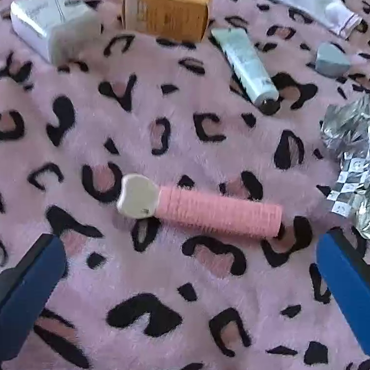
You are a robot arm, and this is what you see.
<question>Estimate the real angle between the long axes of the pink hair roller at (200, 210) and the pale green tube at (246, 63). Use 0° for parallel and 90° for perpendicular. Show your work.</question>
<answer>Ends: right (281, 225); left (119, 192)
Axis, left to right (right, down, forward): (0.98, 0.21, 0.05)
Other ends: upper (222, 22); lower (269, 105)
Other axis, lower to upper: (-0.23, -0.86, 0.45)
Result: 68°</answer>
